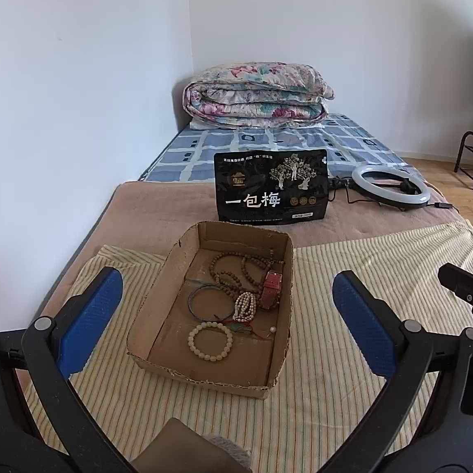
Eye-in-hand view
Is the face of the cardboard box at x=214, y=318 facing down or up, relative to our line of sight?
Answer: up
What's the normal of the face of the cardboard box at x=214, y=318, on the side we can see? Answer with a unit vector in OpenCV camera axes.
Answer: (0.00, -0.76, -0.64)
